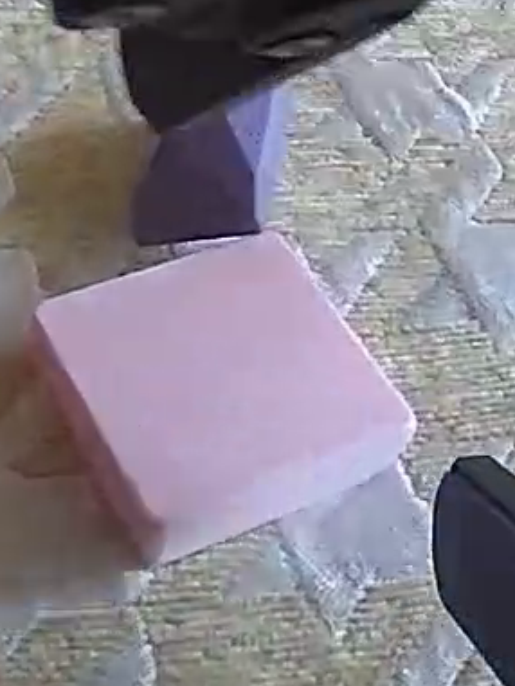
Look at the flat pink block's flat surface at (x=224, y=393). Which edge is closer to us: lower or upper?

Lower.

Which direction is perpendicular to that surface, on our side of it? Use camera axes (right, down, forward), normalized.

x=0.10, y=-0.62, z=-0.78

